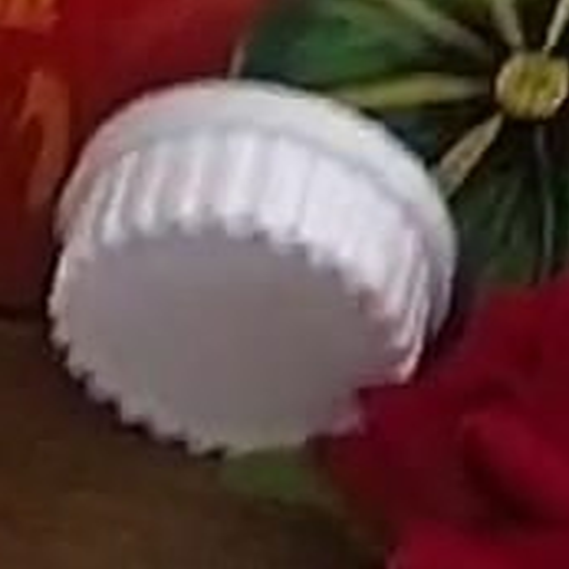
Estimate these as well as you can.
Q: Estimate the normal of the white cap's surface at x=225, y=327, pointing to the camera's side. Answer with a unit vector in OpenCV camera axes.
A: (-0.20, 0.62, -0.76)
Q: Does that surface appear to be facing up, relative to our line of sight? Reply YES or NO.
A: NO
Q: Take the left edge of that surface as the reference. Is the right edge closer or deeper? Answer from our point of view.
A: closer
